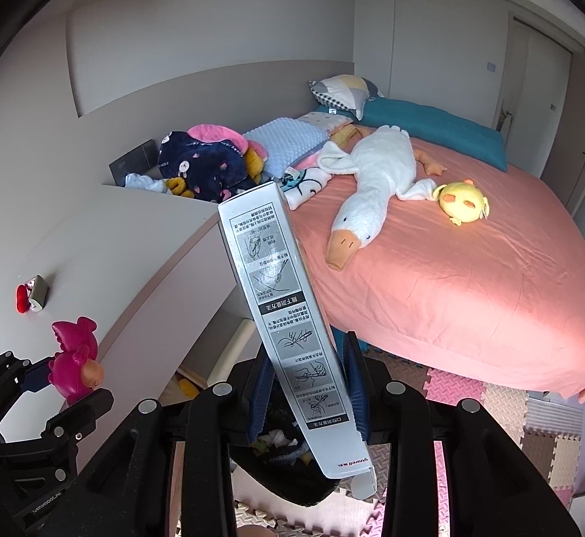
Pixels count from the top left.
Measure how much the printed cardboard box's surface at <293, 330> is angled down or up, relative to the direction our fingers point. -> 12° up.
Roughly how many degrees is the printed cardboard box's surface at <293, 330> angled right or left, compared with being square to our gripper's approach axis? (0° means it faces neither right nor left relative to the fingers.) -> 4° left.
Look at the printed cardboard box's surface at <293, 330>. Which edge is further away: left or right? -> Left.
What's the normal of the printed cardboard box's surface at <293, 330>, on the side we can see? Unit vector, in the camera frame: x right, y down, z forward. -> (-0.14, 0.02, -0.99)
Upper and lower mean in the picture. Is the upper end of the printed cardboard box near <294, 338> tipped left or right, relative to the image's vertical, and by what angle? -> 20° left.
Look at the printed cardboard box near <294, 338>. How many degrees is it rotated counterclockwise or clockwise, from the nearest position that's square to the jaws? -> 19° counterclockwise.
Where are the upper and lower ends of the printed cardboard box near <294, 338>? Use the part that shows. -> <246, 189> and <351, 482>
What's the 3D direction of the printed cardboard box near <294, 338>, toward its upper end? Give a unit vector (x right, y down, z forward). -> (-0.31, -0.95, 0.02)
